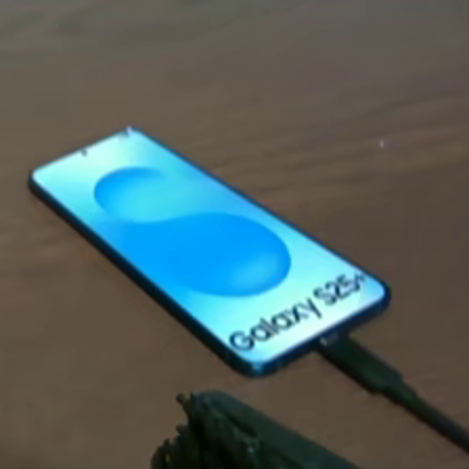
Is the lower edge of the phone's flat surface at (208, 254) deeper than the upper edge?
No.
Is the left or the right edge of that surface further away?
Right.
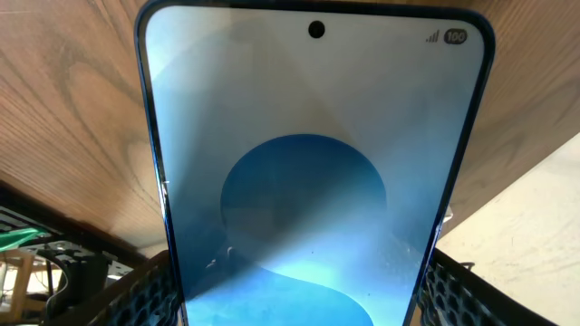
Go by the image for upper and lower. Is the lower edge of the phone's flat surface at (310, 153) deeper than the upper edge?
Yes.
